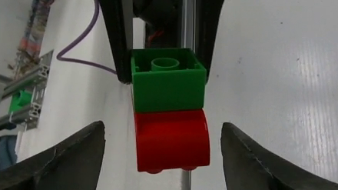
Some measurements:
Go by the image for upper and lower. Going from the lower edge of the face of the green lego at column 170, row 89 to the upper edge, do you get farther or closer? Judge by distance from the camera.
closer
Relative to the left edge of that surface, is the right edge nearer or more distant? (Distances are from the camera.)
more distant
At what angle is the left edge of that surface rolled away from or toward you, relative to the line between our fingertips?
toward by 9°
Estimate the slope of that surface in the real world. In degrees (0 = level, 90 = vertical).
70°
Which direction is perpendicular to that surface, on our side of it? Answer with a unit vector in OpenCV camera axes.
(0.13, 0.49, -0.86)
